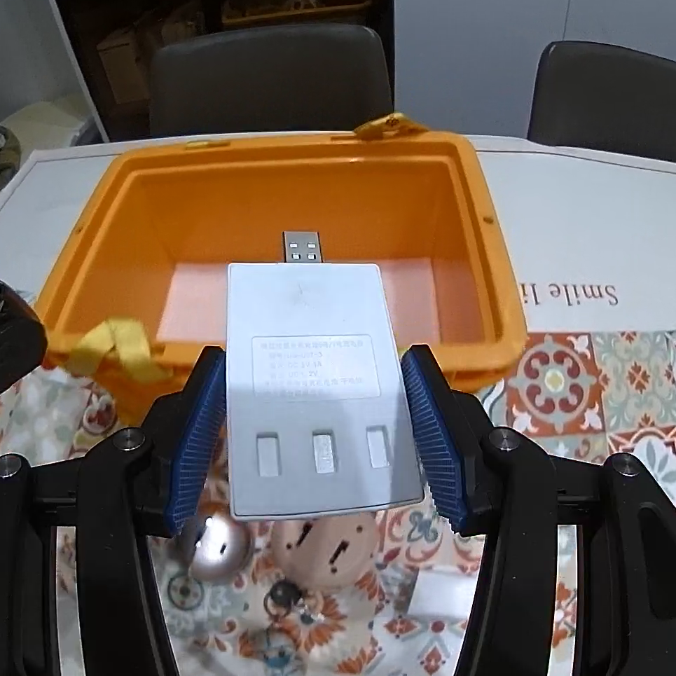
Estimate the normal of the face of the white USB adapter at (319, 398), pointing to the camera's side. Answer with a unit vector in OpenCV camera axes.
[0.08, -0.32, -0.94]
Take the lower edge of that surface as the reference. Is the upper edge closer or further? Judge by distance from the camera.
Further.
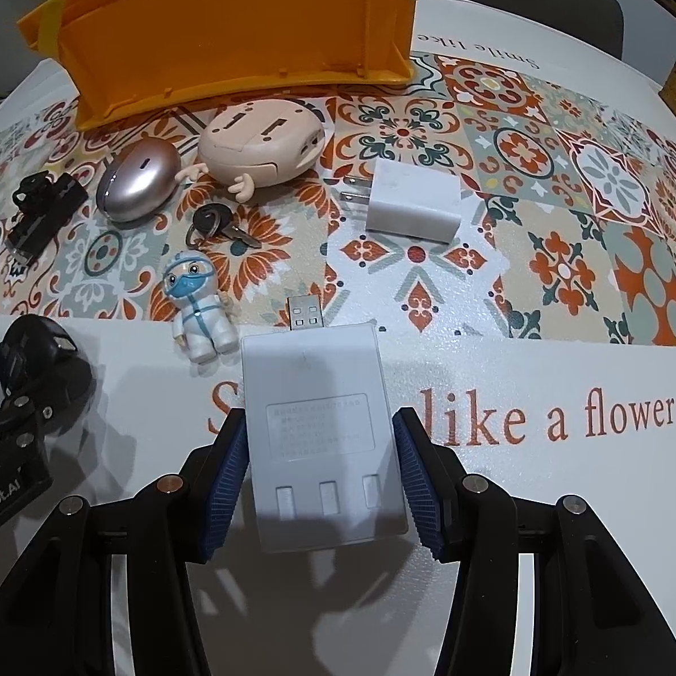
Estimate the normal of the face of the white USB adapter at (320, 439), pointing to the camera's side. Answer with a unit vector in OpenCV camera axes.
[0.03, -0.32, -0.95]
